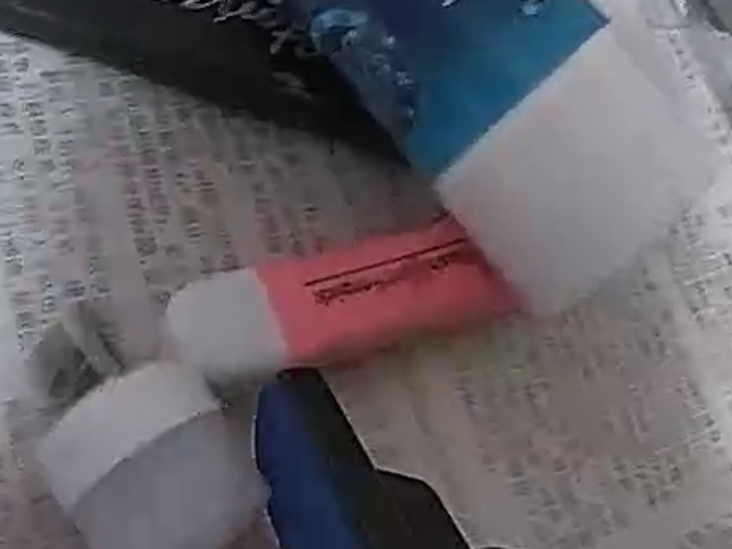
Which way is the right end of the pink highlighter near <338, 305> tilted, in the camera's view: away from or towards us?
Away from us

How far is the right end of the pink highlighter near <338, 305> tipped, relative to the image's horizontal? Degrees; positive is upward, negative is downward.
14

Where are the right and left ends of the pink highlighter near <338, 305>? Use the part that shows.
<510, 257> and <163, 347>

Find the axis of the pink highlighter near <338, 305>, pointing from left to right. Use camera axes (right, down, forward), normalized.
x=0.84, y=-0.20, z=0.50

